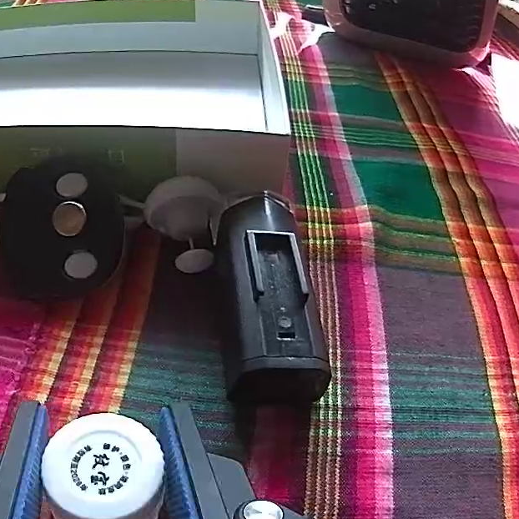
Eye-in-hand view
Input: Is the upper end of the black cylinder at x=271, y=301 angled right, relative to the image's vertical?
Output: no
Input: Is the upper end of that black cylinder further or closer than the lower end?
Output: further
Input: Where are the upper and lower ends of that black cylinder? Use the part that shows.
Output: x=250, y=194 and x=286, y=408
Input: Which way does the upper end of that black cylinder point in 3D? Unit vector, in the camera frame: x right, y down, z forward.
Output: (-0.14, -0.77, 0.62)
